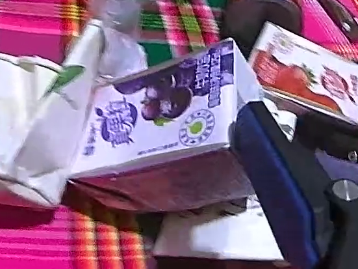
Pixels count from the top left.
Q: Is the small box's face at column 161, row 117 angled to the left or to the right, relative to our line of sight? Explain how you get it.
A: Normal (right, down, forward): x=-0.40, y=-0.40, z=-0.82
Result: To the left.
